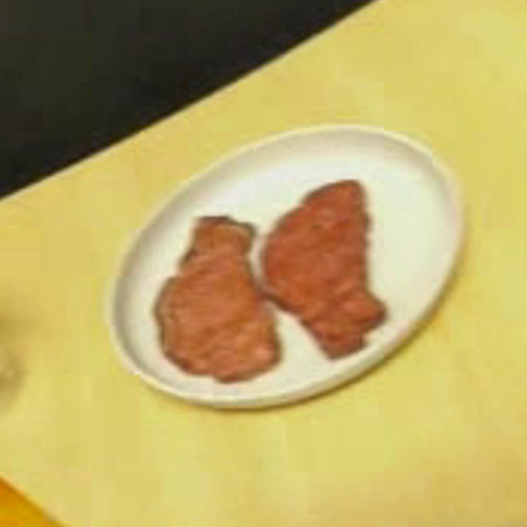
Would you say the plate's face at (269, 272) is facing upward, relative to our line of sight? yes
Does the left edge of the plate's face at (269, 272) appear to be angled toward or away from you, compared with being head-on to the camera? away
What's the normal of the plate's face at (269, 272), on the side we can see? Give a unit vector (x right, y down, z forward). (-0.28, -0.55, -0.79)
